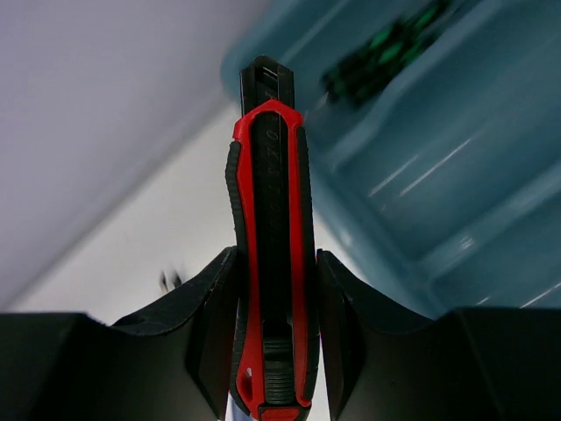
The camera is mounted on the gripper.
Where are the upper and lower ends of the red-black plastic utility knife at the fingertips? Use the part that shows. (265, 57) and (278, 420)
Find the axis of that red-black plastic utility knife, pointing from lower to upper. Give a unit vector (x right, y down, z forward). (-0.03, -1.00, -0.05)
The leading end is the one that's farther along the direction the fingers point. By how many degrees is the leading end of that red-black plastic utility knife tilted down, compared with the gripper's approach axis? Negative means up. -44
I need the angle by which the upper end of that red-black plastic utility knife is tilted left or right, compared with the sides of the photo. 2° left
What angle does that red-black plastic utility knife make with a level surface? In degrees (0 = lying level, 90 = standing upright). 12°
